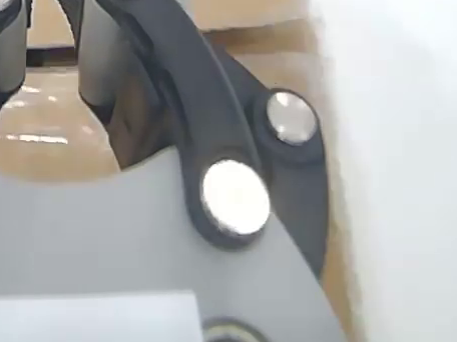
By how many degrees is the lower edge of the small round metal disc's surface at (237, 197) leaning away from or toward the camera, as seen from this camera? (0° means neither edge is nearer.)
20 deg toward

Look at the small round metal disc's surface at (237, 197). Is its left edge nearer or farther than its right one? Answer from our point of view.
Nearer

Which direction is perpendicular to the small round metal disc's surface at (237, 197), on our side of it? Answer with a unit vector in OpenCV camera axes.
(0.23, -0.37, -0.90)

